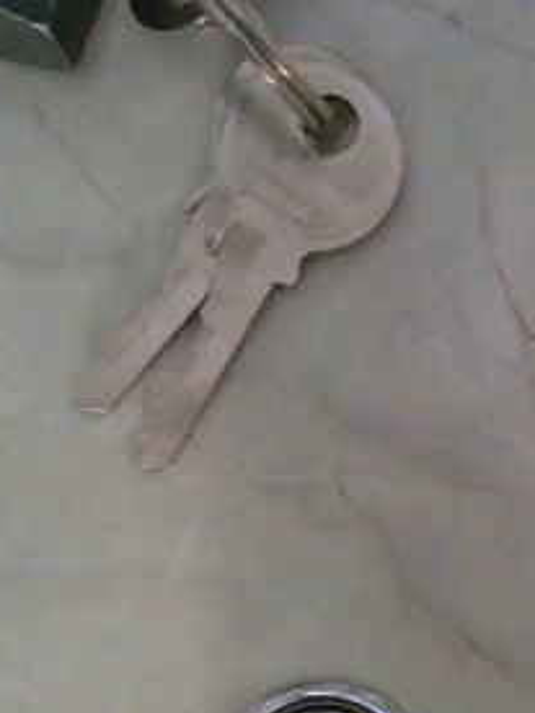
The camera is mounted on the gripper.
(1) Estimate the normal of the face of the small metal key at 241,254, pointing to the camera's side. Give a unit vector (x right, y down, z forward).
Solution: (-0.21, -0.20, -0.96)
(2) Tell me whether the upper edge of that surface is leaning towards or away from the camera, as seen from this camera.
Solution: away from the camera
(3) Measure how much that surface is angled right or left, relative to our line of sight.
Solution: 14° left
